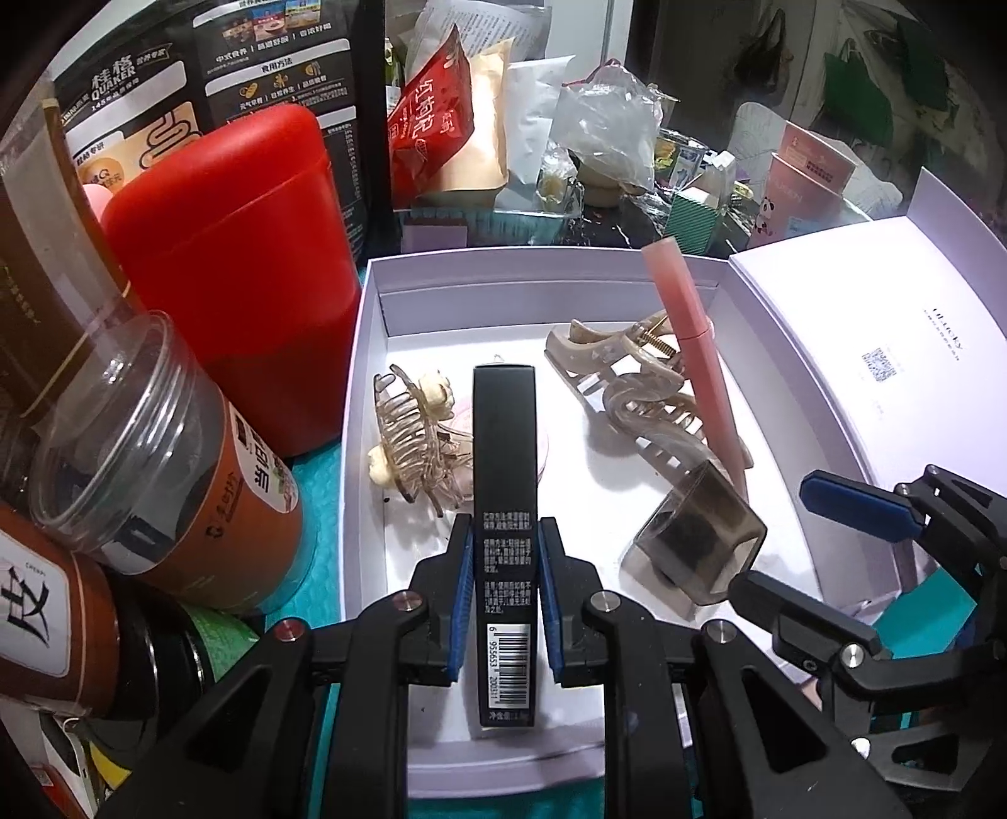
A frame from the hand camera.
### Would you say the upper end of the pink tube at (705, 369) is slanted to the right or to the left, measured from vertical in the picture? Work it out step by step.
Ends: upper (654, 242); lower (740, 502)
Result: left

